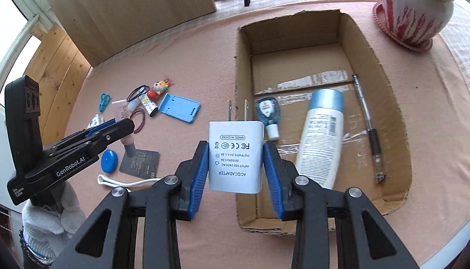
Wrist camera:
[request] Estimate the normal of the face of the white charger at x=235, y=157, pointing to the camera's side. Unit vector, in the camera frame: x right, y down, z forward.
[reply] (-0.21, -0.02, -0.98)
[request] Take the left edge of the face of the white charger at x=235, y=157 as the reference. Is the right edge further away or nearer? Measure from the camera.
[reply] Nearer.
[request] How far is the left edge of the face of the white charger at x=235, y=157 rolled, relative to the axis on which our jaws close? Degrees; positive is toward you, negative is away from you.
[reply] -12
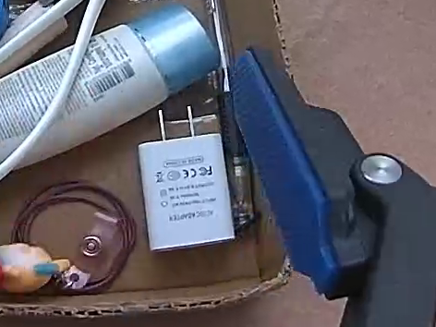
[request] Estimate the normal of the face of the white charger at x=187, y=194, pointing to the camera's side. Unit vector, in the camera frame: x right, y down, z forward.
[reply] (0.09, -0.20, -0.98)
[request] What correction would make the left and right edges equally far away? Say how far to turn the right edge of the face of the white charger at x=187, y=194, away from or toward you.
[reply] Turn it toward me by 3°.
